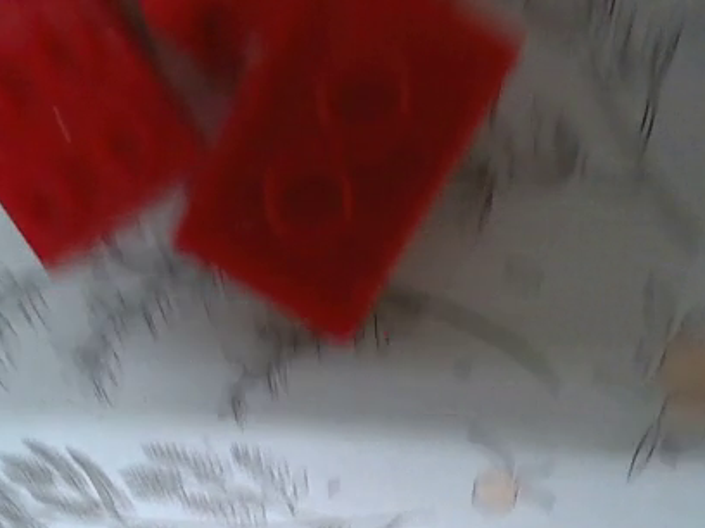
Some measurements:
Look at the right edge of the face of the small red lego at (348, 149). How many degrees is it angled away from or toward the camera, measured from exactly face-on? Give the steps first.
Normal (right, down, forward): [-0.01, 0.09, -1.00]
Result: 1 degree toward the camera
